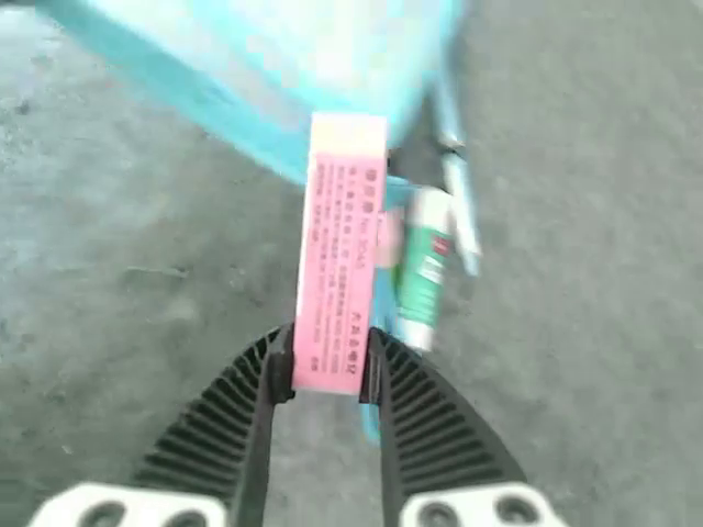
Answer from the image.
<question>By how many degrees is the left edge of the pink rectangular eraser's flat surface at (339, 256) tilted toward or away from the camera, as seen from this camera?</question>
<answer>2° away from the camera</answer>
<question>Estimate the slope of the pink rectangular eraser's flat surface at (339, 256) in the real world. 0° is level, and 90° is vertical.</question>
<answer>22°</answer>
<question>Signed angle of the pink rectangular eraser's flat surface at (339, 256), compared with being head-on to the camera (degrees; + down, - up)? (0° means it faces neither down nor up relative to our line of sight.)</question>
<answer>6</answer>
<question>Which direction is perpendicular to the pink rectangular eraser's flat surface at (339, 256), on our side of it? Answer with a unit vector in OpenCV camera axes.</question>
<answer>(-0.01, 0.12, -0.99)</answer>
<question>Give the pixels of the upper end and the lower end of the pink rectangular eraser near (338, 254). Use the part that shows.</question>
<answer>(350, 114) and (325, 392)</answer>
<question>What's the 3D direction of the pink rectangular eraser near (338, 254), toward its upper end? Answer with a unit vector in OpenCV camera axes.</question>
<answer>(0.09, -0.99, -0.13)</answer>
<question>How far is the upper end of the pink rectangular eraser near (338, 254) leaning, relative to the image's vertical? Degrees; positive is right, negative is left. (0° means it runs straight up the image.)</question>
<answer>5</answer>
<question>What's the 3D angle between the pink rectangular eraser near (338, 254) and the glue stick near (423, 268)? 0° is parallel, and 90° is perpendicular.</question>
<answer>17°</answer>
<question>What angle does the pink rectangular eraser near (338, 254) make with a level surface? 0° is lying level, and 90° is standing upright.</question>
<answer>21°</answer>
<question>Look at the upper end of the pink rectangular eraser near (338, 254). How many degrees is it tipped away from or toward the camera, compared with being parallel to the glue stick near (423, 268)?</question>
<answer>17° toward the camera</answer>
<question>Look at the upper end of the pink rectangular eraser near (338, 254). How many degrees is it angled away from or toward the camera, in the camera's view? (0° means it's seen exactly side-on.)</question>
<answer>7° toward the camera</answer>
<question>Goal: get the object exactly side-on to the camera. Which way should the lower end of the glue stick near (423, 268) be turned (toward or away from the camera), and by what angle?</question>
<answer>turn it 10° away from the camera</answer>
